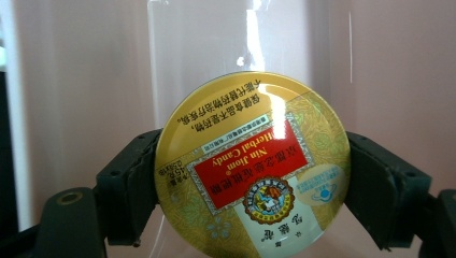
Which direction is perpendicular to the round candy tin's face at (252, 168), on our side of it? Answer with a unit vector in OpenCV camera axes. x=0.04, y=0.09, z=-0.99
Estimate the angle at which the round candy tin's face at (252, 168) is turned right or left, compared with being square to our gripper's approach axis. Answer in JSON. {"direction": "right", "degrees": 2}
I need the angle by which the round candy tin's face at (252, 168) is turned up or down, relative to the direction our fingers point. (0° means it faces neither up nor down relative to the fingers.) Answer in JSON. {"direction": "up", "degrees": 13}
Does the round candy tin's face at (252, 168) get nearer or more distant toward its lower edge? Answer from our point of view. more distant
